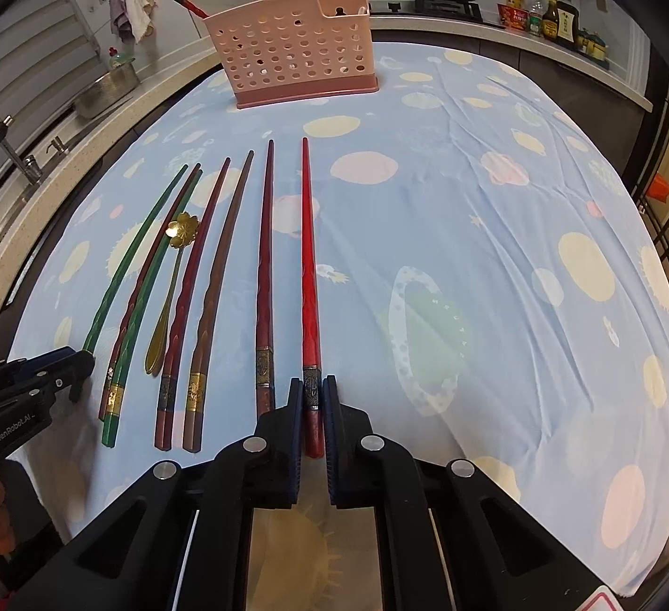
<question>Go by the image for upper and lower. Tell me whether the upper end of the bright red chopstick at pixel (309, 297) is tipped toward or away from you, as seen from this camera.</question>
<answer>Away from me</answer>
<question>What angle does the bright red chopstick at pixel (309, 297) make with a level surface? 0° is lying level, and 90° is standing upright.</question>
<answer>1°</answer>
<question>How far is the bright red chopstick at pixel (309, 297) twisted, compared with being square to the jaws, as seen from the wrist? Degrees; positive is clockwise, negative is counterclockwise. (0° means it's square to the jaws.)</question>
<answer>-3</answer>
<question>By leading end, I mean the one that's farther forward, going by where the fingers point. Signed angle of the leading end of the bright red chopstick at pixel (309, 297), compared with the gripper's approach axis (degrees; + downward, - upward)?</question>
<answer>-47</answer>
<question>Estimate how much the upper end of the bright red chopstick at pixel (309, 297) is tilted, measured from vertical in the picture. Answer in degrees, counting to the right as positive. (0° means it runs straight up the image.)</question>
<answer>-2</answer>
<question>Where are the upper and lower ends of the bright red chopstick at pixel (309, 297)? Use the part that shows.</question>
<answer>(305, 137) and (314, 458)</answer>
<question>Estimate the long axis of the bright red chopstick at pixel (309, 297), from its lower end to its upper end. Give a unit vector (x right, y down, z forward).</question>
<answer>(-0.07, -0.86, 0.50)</answer>
